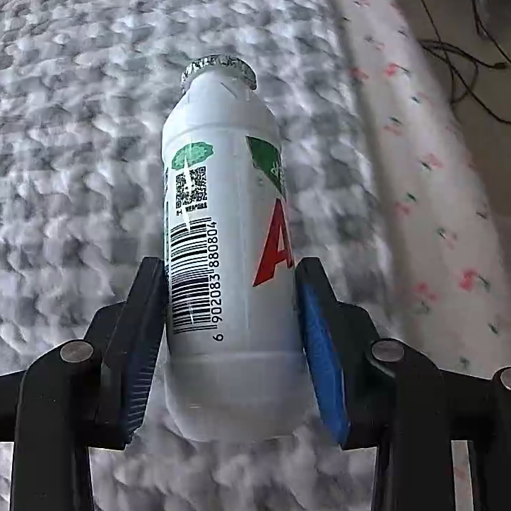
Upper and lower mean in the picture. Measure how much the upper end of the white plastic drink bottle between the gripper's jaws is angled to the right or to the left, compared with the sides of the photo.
4° left
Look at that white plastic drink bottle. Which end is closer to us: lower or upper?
Lower
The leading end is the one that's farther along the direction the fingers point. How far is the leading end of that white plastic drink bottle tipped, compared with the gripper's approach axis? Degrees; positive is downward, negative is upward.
-50
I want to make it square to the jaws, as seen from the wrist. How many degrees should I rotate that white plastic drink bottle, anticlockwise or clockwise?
Turn it 5° clockwise
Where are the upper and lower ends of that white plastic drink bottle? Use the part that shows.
<218, 54> and <243, 440>
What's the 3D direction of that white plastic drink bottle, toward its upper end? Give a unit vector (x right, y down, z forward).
(-0.08, -0.97, 0.22)
